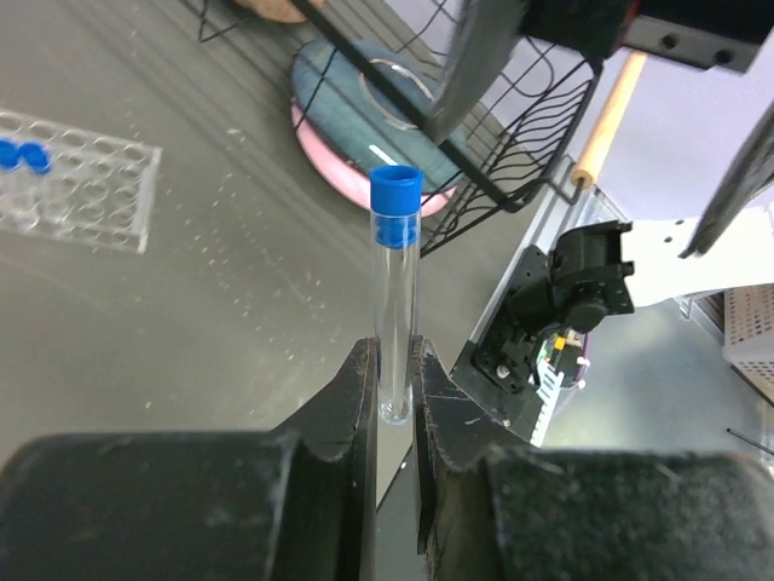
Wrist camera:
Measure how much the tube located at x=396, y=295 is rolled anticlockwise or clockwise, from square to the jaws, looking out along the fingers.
clockwise by 2 degrees

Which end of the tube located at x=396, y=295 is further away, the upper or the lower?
lower

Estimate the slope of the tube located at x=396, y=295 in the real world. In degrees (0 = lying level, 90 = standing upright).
50 degrees

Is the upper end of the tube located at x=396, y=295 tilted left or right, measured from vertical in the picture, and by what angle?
right by 1 degree

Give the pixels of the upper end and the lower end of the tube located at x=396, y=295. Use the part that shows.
x=398, y=166 and x=393, y=424

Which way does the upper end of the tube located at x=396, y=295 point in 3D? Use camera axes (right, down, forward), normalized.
(0.00, -0.79, -0.61)

